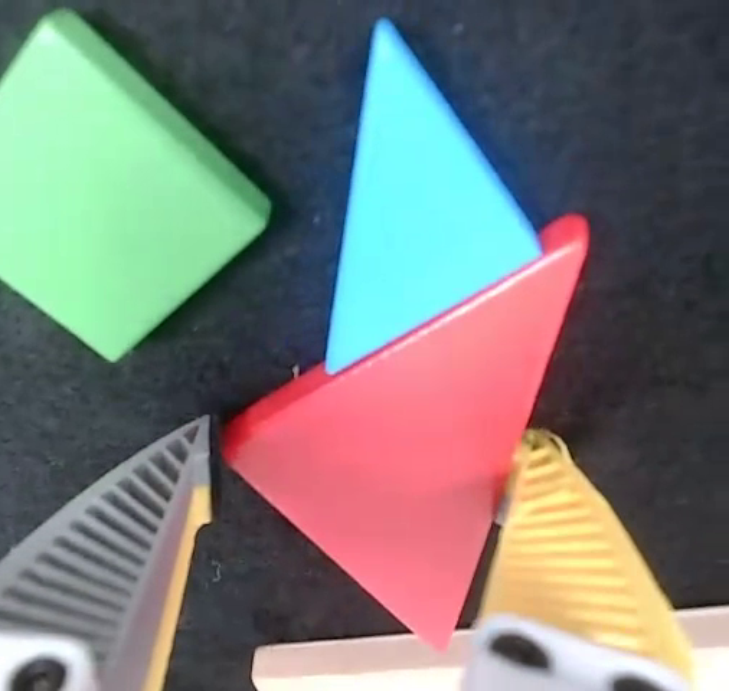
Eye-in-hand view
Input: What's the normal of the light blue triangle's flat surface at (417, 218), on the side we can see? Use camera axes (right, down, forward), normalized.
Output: (-0.03, 0.58, -0.82)
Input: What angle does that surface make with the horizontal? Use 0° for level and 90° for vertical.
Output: 1 deg
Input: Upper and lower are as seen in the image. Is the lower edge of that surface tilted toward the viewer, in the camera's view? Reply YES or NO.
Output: NO
